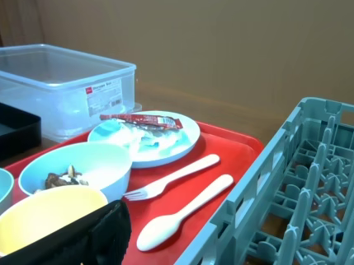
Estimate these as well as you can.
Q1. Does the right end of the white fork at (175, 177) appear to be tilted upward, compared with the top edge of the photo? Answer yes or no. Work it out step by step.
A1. Ends: right (218, 155); left (127, 201)
Result: Yes.

